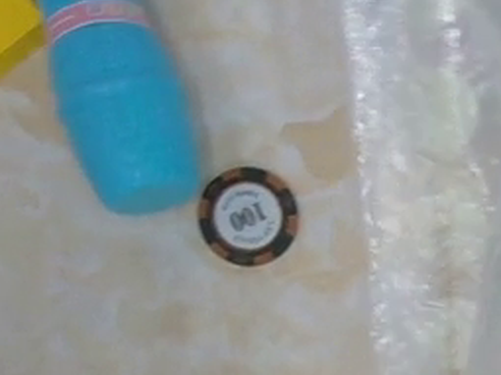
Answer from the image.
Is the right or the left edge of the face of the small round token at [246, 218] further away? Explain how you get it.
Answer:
Normal (right, down, forward): (-0.21, -0.16, -0.96)
Result: Left
